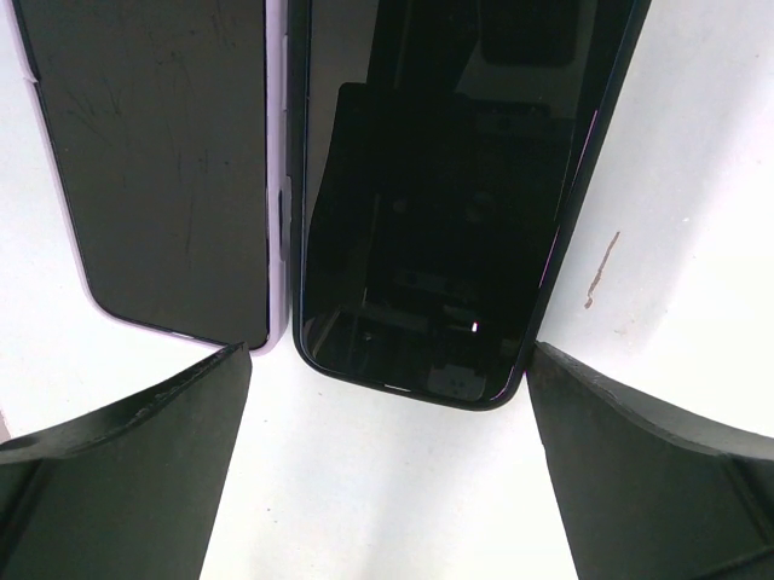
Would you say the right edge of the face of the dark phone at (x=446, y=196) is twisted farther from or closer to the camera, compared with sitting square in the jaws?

Closer

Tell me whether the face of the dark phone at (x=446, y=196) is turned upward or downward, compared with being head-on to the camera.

Down

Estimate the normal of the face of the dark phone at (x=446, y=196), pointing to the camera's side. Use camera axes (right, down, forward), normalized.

[-0.19, 0.47, -0.86]

